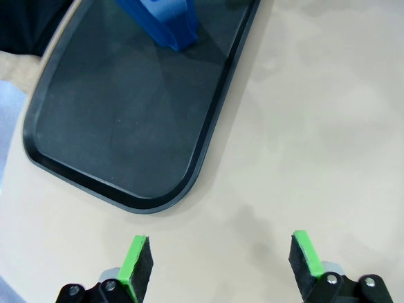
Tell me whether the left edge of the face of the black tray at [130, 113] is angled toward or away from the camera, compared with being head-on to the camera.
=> away from the camera
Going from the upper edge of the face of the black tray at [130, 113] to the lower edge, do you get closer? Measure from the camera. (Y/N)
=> Y
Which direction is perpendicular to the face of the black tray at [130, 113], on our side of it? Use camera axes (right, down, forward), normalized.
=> [-0.22, -0.16, -0.96]
